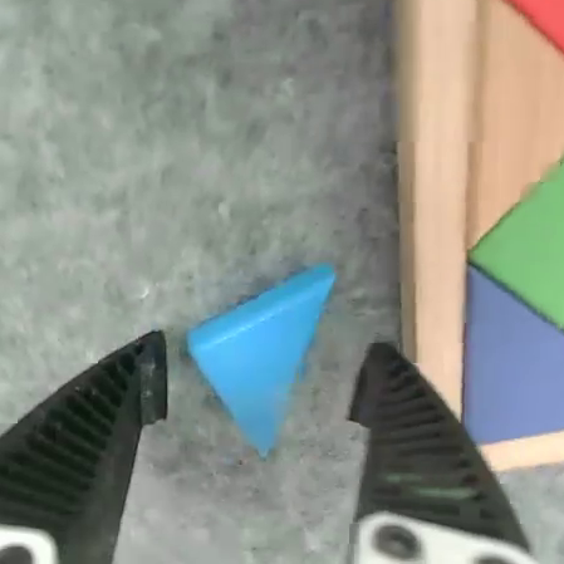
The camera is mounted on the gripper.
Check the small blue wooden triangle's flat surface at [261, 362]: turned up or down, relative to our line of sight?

Down.

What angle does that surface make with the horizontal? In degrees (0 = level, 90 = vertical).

5 degrees.

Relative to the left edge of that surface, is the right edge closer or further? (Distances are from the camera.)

Further.

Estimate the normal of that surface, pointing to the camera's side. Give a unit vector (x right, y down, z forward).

x=0.23, y=0.47, z=-0.85

